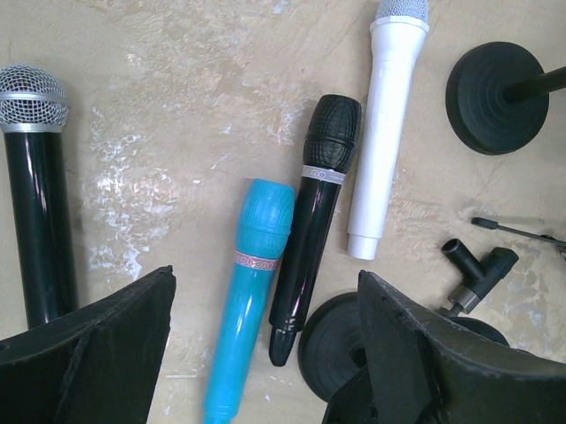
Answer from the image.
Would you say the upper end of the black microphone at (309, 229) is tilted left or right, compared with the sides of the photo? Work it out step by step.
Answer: Ends: upper (342, 96); lower (274, 365)
Result: Right.
